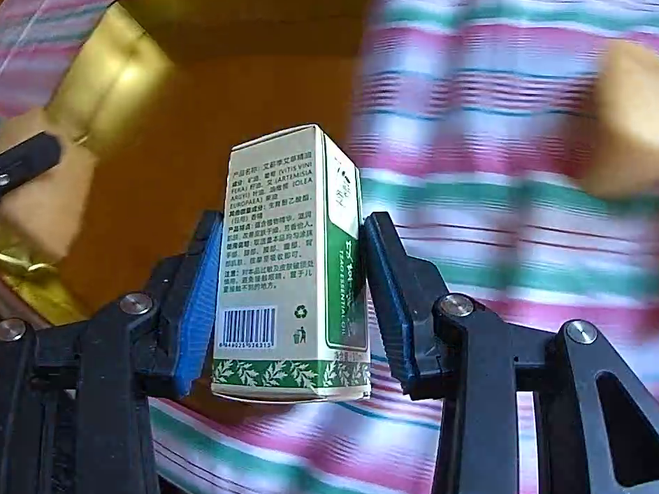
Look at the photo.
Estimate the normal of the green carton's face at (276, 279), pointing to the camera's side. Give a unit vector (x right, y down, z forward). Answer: (-0.40, -0.28, -0.88)
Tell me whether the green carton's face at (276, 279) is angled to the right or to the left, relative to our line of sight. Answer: To the left.
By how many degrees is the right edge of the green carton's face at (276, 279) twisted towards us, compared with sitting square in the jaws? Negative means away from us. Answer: 28
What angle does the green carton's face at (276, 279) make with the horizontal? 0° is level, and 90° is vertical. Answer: 7°.
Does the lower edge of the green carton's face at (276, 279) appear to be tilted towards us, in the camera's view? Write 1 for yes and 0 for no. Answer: 1
